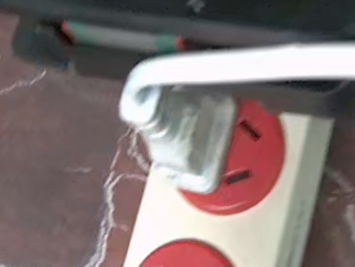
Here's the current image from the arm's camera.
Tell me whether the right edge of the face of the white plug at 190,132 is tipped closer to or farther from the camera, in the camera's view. Farther from the camera
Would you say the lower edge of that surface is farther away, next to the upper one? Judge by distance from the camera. Yep
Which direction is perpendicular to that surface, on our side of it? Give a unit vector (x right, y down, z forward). (0.79, 0.15, -0.59)
